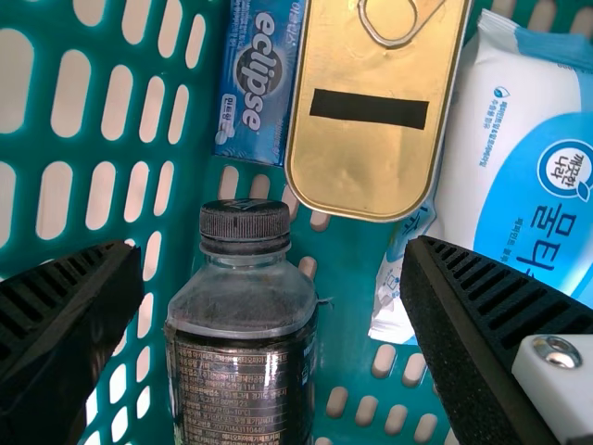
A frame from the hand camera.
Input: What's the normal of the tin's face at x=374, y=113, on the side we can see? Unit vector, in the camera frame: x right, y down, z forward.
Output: (-0.14, 0.19, -0.97)
